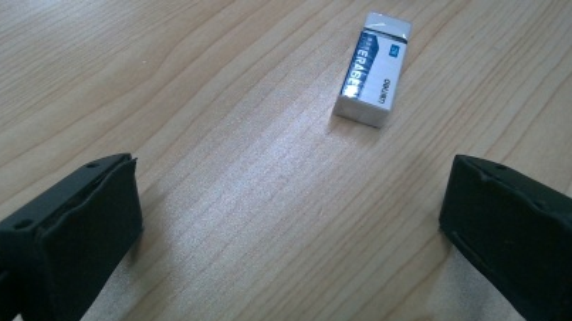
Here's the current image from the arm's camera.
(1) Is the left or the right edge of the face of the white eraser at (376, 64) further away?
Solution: Right
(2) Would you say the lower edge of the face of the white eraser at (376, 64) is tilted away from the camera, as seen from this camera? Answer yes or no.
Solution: No
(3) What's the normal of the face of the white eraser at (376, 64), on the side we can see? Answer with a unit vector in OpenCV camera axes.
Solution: (0.07, -0.42, -0.90)
